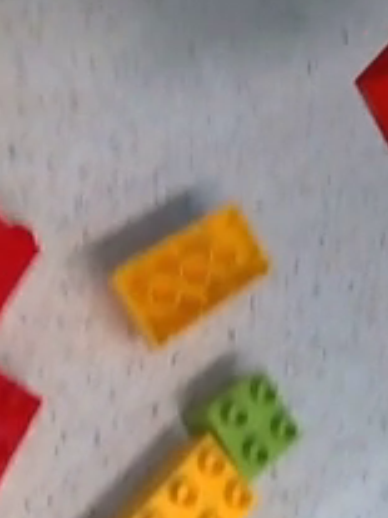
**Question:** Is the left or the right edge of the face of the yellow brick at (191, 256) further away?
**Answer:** the right edge

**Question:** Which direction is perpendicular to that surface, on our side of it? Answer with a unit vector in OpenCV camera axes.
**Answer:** x=0.51, y=-0.18, z=-0.84

